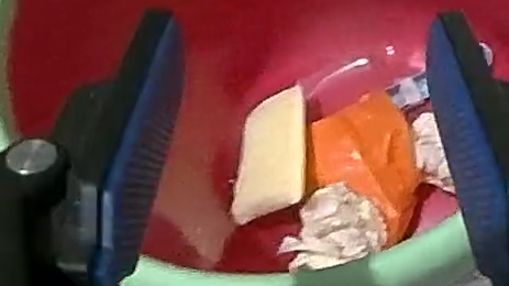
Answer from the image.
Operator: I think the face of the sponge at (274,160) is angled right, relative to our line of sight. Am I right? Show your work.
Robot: Normal (right, down, forward): x=-0.41, y=-0.54, z=-0.73
Result: no
